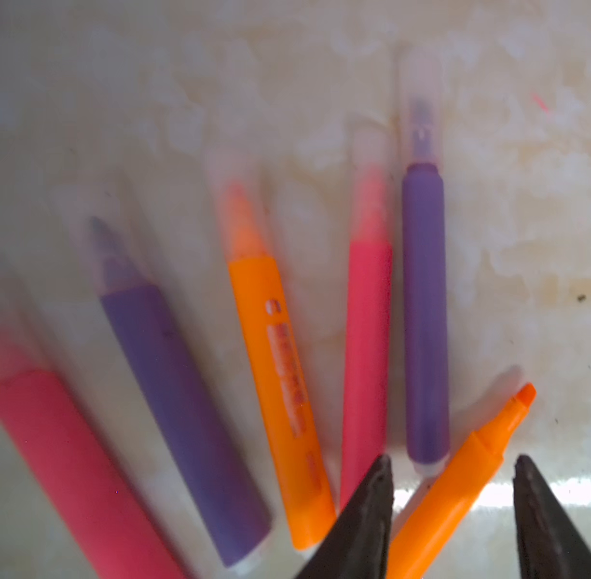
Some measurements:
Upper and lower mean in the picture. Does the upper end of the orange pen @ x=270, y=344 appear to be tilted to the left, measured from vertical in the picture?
Yes.

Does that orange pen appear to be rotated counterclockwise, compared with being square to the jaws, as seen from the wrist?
Yes.

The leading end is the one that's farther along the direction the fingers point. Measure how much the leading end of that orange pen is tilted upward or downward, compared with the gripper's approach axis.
61 degrees up.

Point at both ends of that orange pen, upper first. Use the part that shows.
x=226, y=150 and x=316, y=543

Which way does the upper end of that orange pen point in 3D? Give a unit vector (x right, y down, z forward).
[-0.22, -0.97, 0.14]

